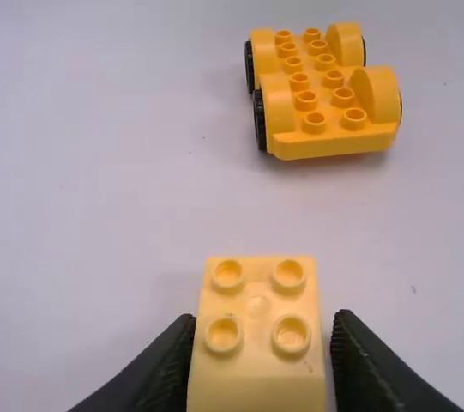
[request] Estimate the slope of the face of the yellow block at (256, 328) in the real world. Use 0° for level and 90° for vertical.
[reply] 5 deg
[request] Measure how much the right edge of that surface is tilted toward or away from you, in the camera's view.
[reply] Toward by 1 deg
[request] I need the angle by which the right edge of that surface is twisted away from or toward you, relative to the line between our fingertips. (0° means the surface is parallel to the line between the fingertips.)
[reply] 0 deg
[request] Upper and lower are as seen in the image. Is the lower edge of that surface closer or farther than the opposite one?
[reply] Closer
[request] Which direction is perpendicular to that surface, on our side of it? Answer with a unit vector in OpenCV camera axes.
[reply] x=-0.08, y=-0.59, z=-0.81
